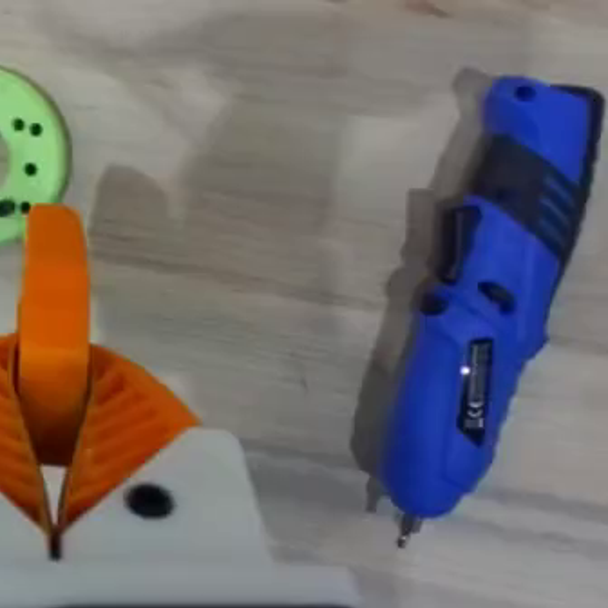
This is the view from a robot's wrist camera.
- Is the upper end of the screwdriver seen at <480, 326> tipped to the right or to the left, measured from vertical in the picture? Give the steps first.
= Ends: upper <568, 80>; lower <401, 547>
Result: Right.
